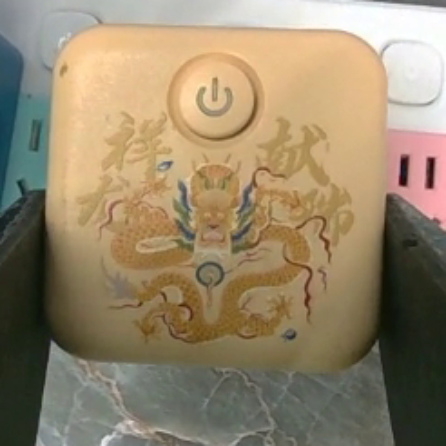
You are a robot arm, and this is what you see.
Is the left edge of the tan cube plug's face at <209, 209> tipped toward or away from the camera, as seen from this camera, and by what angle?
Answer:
away from the camera by 2°
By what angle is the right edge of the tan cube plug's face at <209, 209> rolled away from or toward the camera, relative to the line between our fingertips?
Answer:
toward the camera by 1°
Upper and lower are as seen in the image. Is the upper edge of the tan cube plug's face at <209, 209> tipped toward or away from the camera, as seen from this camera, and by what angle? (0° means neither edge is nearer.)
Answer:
toward the camera by 2°
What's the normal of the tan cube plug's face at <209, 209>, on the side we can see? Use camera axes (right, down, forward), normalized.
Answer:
[-0.03, 0.05, -1.00]
